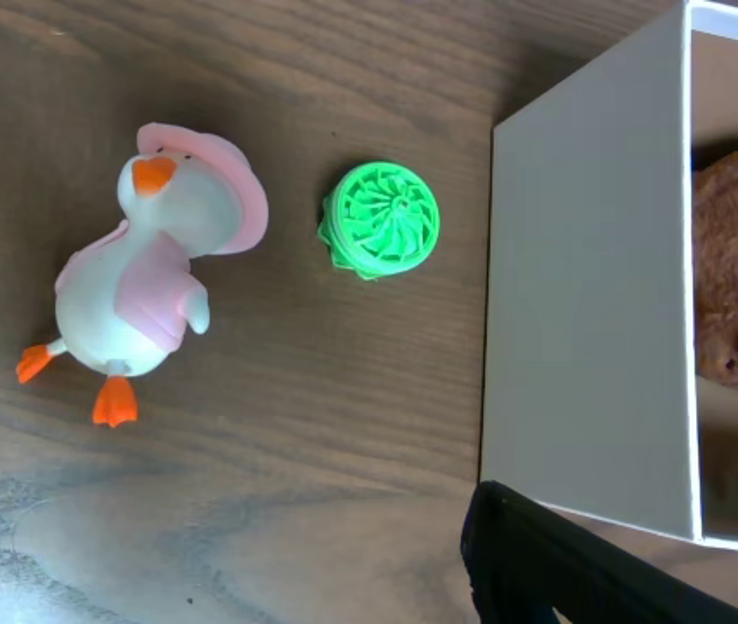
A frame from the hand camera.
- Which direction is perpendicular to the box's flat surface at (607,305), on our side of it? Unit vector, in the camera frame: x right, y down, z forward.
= (-0.92, -0.15, -0.37)
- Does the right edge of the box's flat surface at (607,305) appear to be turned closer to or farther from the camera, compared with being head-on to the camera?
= Closer
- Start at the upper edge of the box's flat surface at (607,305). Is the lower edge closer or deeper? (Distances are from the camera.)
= Closer
